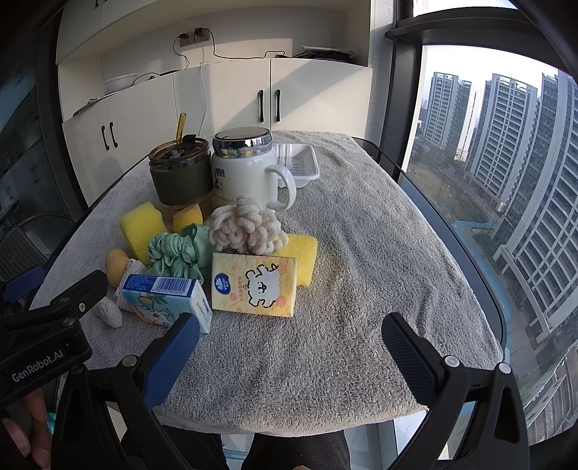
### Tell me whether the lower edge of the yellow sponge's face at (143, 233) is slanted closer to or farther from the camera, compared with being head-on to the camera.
Farther from the camera.

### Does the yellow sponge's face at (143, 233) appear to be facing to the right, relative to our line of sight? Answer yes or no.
Yes.

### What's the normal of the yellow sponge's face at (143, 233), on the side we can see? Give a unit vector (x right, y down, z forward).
[0.84, 0.27, -0.46]

